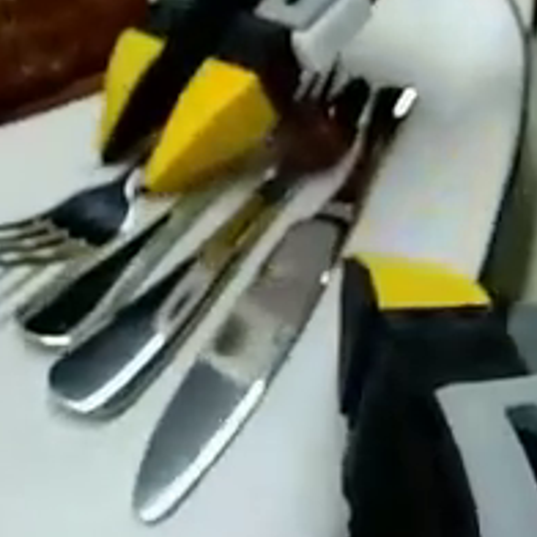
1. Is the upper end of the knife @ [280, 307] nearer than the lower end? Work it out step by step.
Ends: upper [402, 85]; lower [120, 503]
Axis, lower to upper (right, down, forward): (0.39, -0.56, 0.73)
Result: No.
